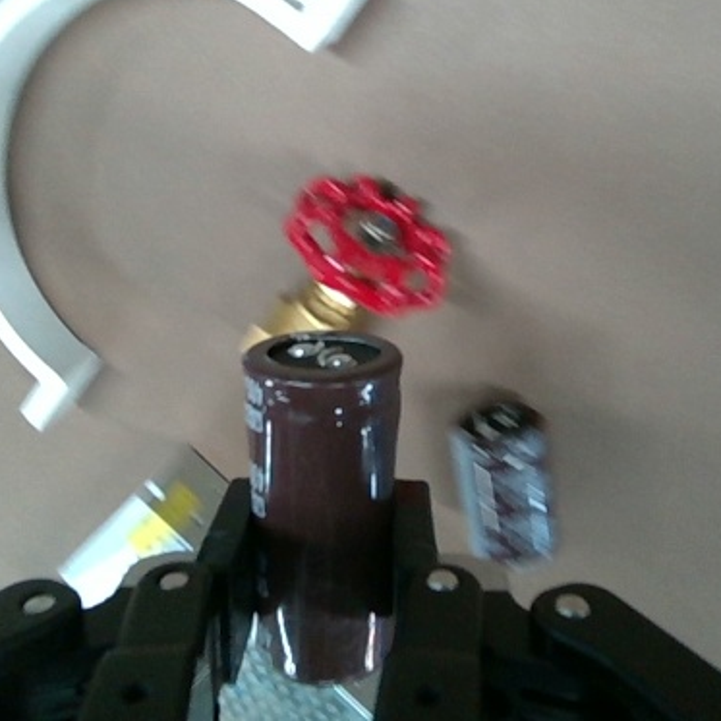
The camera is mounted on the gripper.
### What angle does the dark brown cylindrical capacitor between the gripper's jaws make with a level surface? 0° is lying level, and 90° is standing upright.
7°.

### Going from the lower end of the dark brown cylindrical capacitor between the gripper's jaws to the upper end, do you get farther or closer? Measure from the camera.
Closer.

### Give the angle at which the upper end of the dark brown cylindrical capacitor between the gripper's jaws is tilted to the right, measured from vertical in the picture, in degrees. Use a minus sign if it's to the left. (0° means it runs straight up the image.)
-2

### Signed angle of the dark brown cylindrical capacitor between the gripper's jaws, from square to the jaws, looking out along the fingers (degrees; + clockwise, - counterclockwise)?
0

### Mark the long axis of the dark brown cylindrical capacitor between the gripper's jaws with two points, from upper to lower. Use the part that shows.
315,334 and 329,680

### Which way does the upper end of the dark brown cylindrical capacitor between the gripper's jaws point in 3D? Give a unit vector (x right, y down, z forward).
[-0.03, -0.97, -0.26]

